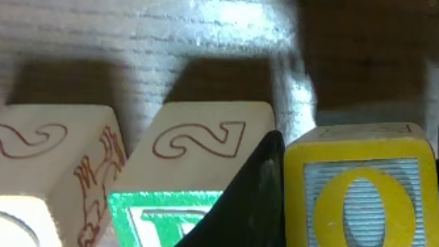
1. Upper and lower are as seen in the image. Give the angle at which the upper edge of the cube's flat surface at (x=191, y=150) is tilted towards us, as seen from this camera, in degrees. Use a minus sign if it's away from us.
-48
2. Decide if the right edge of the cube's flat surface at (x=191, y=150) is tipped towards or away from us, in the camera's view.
Towards us.
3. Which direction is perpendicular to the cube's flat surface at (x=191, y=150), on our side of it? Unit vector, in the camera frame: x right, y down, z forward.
[-0.12, -0.77, -0.63]
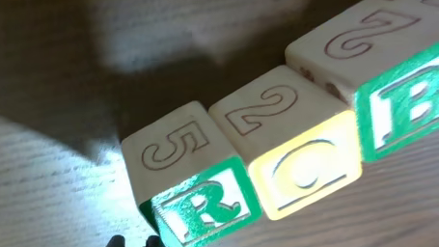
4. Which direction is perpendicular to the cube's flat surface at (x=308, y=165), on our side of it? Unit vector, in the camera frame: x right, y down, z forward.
[0.37, 0.42, -0.83]
